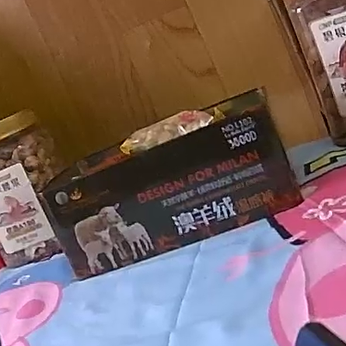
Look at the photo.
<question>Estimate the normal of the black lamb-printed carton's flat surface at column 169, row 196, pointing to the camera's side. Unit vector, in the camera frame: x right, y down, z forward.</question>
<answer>(-0.14, 0.24, -0.96)</answer>
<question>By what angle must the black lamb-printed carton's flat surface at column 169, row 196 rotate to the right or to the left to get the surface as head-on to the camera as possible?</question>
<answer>turn it 9° to the right</answer>
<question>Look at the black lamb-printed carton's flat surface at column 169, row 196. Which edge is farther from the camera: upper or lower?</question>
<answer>the lower edge</answer>
